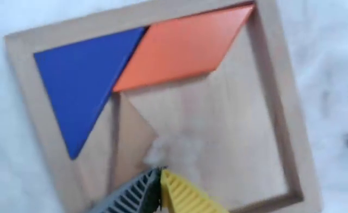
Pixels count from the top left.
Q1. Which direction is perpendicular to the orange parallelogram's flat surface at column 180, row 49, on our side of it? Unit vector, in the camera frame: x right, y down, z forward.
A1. (0.09, 0.07, -0.99)

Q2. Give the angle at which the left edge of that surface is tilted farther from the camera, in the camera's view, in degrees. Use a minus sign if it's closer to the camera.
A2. -7

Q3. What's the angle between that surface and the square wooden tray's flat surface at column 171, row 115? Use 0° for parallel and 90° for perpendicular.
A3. 4 deg

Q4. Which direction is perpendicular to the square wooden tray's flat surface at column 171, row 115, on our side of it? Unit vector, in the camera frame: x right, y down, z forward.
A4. (0.14, 0.12, -0.98)

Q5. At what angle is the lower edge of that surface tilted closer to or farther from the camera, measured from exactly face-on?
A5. Farther by 9 deg

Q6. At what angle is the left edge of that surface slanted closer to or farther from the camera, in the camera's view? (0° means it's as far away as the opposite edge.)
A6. Closer by 7 deg

